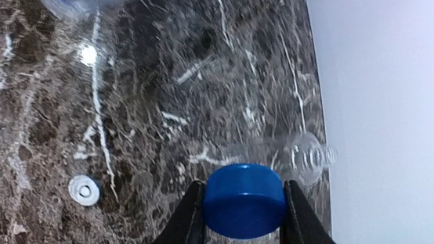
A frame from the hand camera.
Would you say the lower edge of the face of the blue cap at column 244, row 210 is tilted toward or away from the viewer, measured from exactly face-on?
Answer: Away
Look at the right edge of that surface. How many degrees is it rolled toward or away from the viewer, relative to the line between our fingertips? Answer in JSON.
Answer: {"direction": "away", "degrees": 2}
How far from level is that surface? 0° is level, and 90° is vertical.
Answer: 55 degrees
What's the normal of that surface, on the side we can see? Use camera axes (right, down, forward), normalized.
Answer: (-0.07, 0.49, -0.87)
